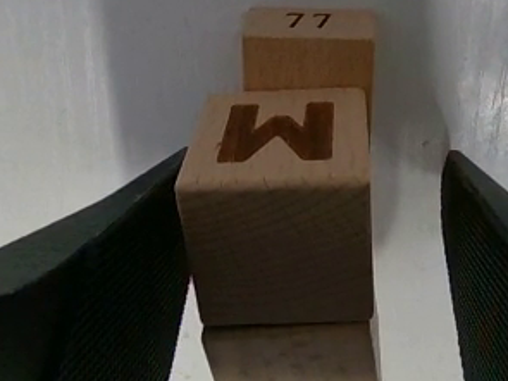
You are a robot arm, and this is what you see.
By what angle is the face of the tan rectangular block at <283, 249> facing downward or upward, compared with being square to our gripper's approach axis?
25° up
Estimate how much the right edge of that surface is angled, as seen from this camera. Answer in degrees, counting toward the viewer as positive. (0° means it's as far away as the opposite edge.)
6
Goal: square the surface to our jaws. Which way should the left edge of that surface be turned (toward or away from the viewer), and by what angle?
0°
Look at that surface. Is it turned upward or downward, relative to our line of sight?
down
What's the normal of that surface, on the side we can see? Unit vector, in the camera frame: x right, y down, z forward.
(-0.12, 0.57, -0.81)
